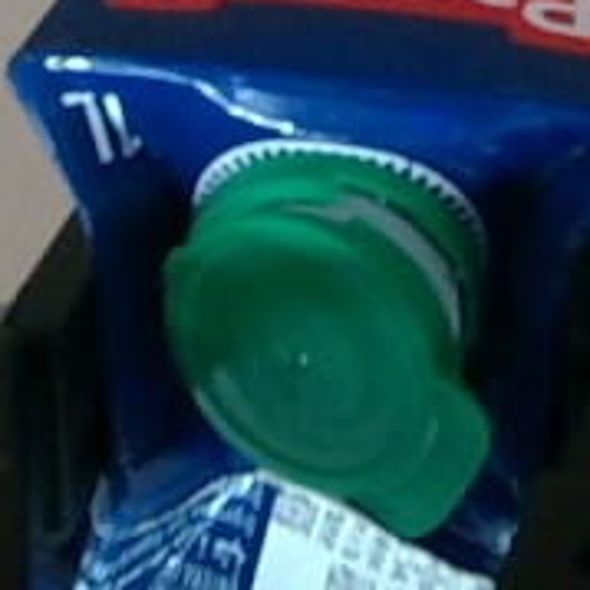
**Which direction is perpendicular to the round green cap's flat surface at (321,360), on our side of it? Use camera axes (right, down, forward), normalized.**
x=-0.33, y=0.60, z=-0.73

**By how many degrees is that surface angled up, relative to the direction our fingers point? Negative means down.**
-12

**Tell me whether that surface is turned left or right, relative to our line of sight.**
left

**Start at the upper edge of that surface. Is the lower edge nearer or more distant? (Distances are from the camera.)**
more distant

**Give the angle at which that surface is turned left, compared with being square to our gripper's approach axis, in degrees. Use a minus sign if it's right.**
15

